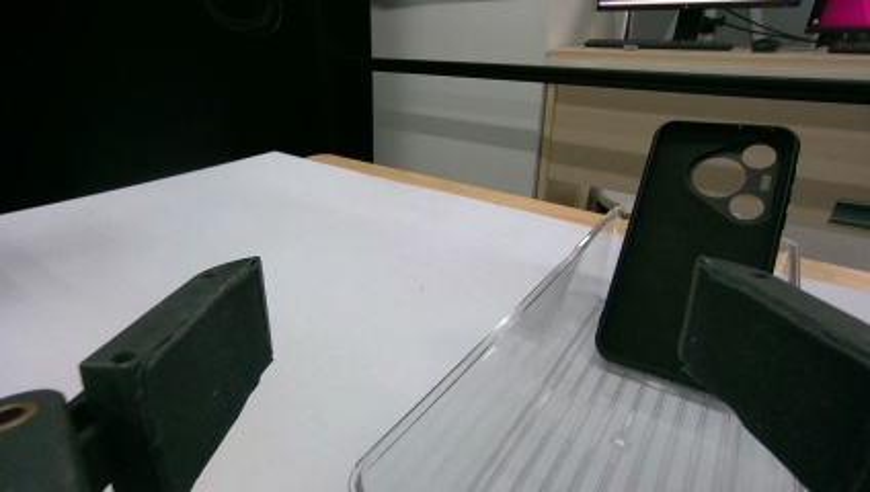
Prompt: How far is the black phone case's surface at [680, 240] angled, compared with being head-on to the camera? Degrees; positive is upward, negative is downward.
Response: 23

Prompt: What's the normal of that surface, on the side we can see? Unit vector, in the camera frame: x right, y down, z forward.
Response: [-0.38, -0.38, -0.85]

